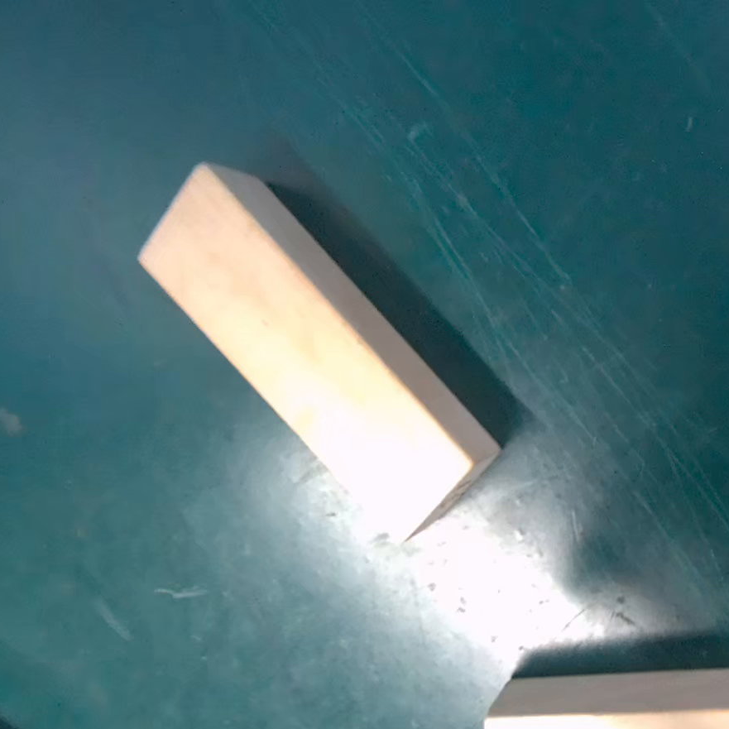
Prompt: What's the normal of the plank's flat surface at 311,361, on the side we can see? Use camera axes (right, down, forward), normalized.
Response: (-0.57, 0.08, -0.82)

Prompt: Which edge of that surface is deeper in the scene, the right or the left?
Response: the left edge

